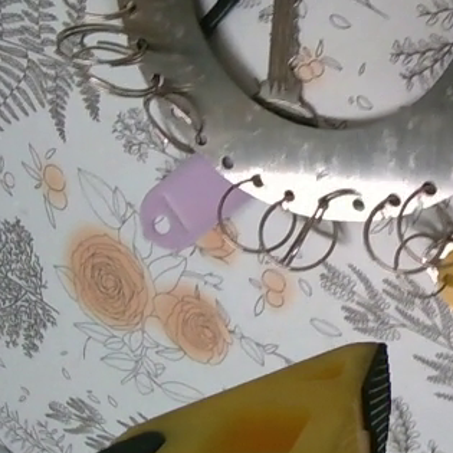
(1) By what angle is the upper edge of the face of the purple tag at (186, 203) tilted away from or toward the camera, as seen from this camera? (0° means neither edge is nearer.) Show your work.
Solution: Normal (right, down, forward): (-0.49, 0.15, -0.86)
Result: 8 deg toward the camera
